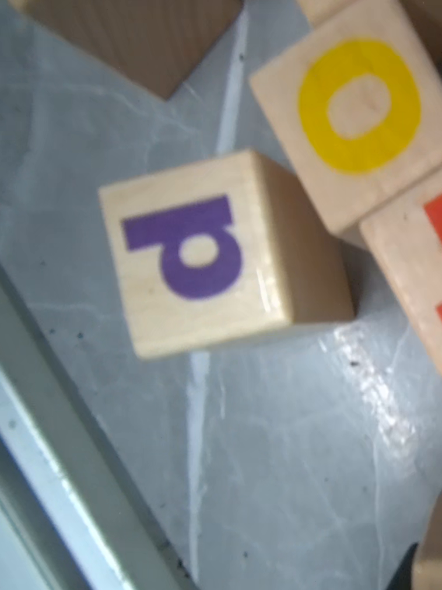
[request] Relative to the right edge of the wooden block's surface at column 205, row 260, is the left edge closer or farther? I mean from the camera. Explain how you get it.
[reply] Normal (right, down, forward): (-0.59, -0.03, -0.81)
Result: farther
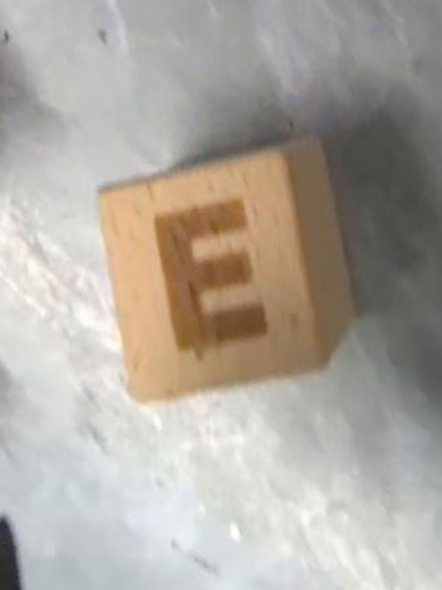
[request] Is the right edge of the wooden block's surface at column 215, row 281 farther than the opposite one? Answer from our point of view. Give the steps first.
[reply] Normal (right, down, forward): (-0.26, 0.20, -0.95)
Result: no
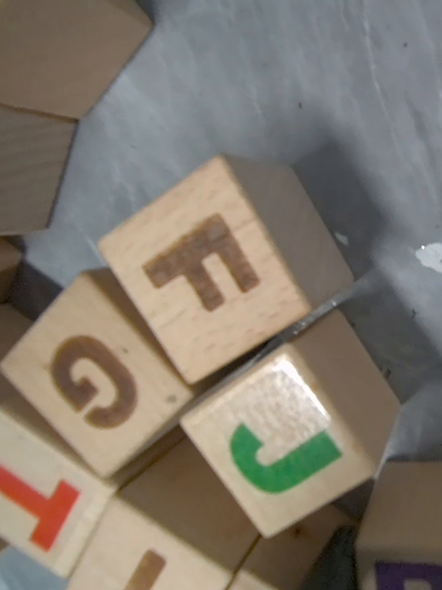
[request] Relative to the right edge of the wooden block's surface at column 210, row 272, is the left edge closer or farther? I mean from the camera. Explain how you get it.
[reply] Normal (right, down, forward): (-0.50, 0.20, -0.84)
Result: farther
